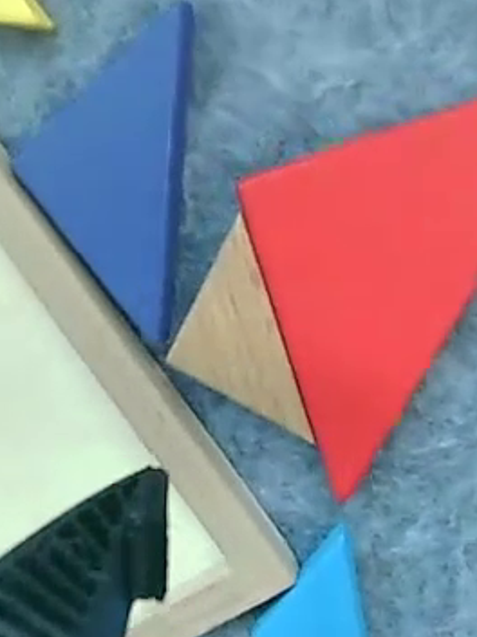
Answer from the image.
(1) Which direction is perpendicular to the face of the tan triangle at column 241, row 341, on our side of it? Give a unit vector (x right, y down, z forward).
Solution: (-0.22, 0.24, -0.95)
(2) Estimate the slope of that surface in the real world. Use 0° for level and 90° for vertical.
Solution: 2 deg
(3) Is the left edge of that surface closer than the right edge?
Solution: No
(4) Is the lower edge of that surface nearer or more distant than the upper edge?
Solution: More distant
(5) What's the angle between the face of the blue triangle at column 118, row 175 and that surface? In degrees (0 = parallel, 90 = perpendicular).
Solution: 1 deg
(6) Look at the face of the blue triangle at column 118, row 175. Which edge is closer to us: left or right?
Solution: The right edge
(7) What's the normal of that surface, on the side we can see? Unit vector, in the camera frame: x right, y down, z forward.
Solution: (-0.19, 0.23, -0.95)
